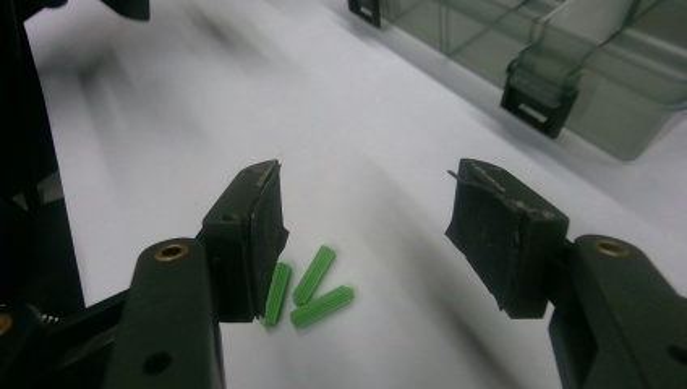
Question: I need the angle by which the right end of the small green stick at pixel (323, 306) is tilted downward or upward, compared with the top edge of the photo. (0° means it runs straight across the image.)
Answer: 27° up.

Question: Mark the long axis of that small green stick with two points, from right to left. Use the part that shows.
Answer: (353, 290) and (292, 322)

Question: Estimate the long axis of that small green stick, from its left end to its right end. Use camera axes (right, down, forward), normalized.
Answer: (0.88, -0.47, -0.03)

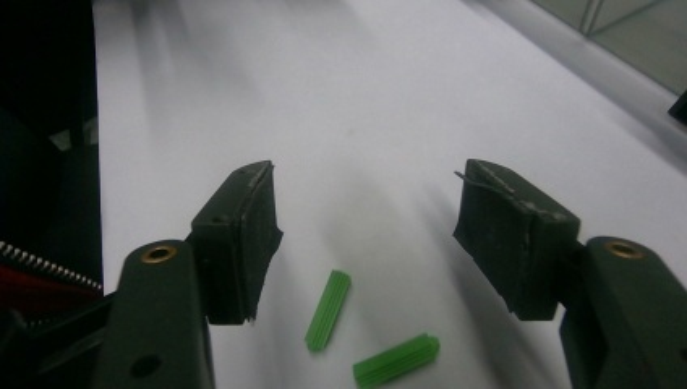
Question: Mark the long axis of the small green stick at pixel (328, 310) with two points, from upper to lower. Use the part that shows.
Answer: (343, 272) and (311, 350)

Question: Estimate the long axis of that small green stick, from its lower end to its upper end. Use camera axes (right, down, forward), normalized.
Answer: (0.37, -0.85, 0.38)

